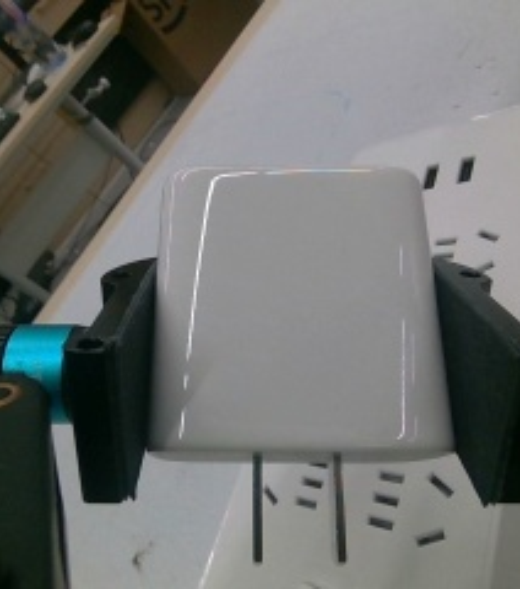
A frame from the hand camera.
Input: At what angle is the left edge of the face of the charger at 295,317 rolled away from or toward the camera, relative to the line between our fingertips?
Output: away from the camera by 3°
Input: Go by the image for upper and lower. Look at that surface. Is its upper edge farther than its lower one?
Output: yes
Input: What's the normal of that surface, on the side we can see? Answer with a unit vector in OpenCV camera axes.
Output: (-0.02, -0.38, -0.93)
